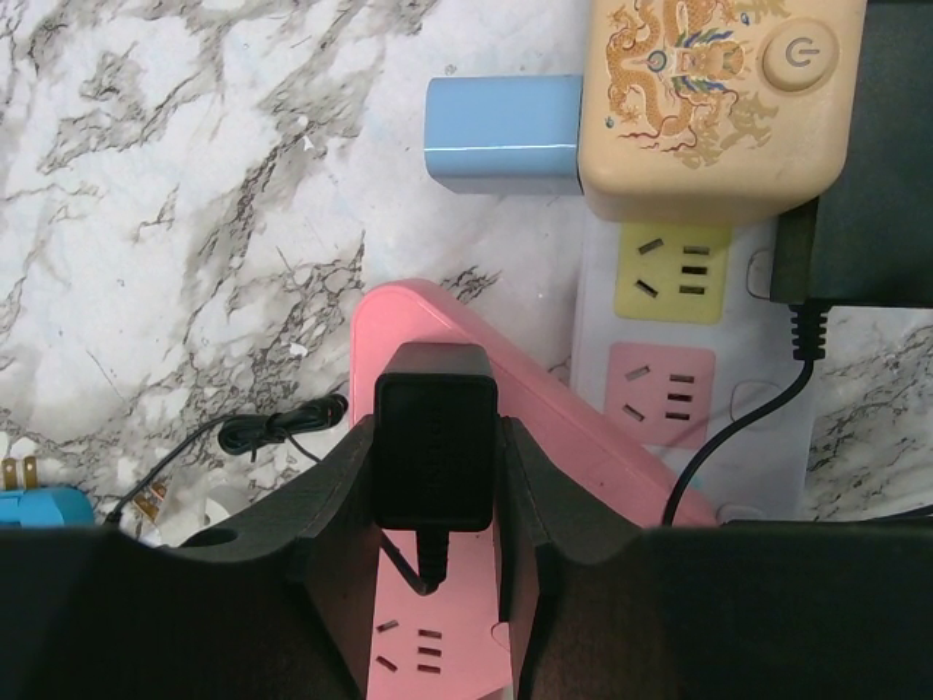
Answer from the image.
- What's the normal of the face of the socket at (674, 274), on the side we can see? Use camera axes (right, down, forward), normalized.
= [-0.25, 0.13, -0.96]
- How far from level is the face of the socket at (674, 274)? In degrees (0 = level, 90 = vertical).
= 3°
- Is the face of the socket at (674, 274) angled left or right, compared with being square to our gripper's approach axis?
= Left
